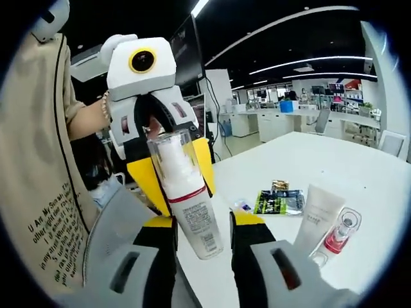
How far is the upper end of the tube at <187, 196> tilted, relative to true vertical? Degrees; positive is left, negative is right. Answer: 1
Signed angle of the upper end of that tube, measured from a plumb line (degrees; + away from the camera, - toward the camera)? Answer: 7
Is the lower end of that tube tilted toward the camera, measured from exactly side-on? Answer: nope
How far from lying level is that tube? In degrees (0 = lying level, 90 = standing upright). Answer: 83 degrees
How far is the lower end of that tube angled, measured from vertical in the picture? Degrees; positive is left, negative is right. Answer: -19
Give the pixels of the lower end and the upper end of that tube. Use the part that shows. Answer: <212, 257> and <168, 133>
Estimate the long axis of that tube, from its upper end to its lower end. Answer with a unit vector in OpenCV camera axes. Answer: x=0.24, y=0.95, z=0.22
